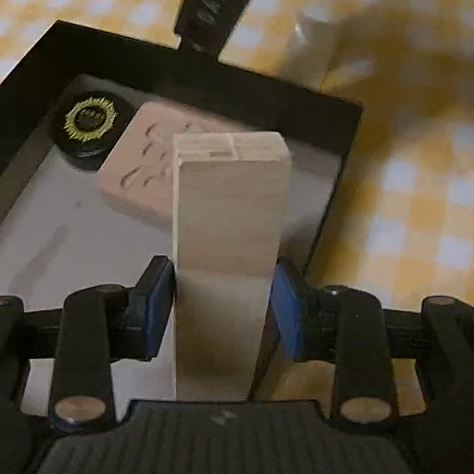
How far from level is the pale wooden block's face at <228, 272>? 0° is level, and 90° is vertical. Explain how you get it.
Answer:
Normal (right, down, forward): [0.06, 0.55, -0.83]
Up: [-0.03, -0.36, -0.93]
Result: 55 degrees
